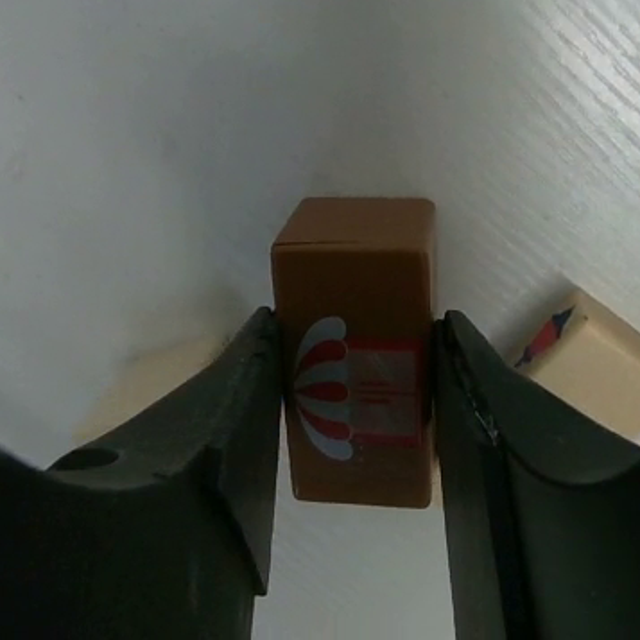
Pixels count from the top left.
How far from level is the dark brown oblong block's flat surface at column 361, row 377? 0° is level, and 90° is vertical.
4°

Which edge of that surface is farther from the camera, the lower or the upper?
The lower edge

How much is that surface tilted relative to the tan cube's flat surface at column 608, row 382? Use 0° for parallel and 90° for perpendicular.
4°

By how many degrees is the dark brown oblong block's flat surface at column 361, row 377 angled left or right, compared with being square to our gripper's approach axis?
Left by 12°

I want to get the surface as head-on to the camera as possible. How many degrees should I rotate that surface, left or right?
Turn it right by 12°

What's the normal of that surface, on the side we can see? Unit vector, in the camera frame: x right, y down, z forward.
x=-0.23, y=0.43, z=-0.87

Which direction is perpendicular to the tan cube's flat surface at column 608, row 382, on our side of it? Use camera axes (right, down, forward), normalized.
x=-0.16, y=0.46, z=-0.87

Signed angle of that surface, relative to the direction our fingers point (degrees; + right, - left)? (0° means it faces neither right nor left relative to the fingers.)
-7

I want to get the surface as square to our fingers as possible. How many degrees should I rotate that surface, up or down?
Turn it down by 29°

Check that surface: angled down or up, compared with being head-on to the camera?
Down

